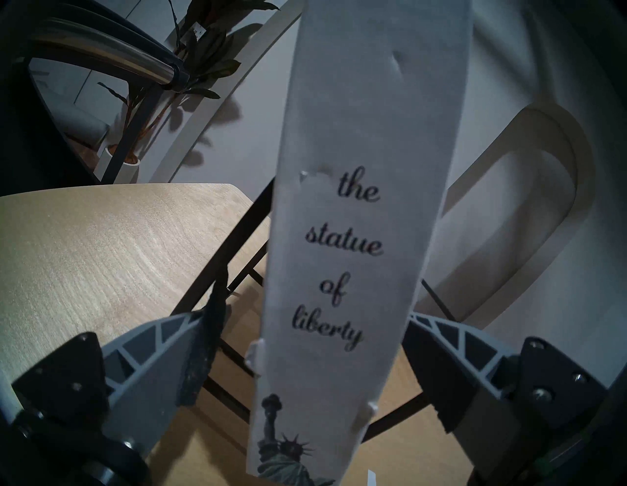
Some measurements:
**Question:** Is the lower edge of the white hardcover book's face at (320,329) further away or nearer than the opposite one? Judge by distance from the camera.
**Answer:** Further away

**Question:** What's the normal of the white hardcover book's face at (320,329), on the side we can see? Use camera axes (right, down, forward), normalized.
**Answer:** (-0.10, 0.20, -0.97)

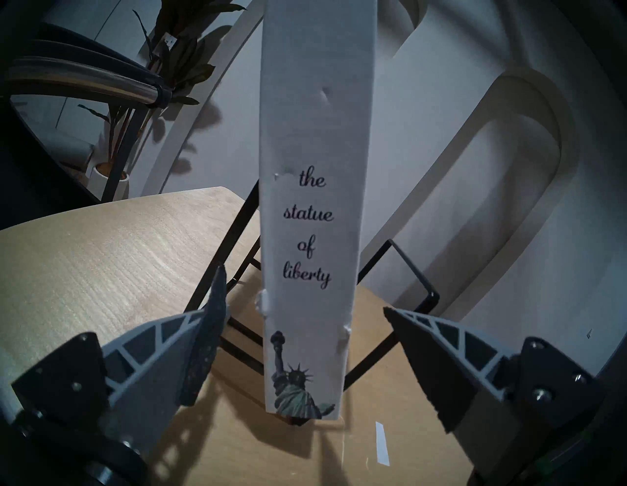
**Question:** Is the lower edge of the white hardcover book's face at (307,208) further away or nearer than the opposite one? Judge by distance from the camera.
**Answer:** Further away

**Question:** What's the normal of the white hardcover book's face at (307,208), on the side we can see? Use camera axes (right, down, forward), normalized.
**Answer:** (-0.06, 0.31, -0.95)

